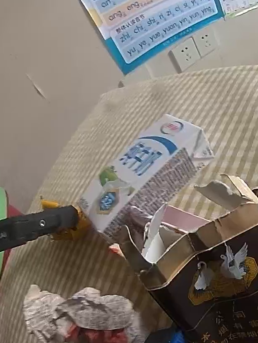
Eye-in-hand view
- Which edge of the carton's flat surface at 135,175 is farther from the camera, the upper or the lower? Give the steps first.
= Normal (right, down, forward): x=-0.52, y=-0.60, z=-0.61
Result: Upper.
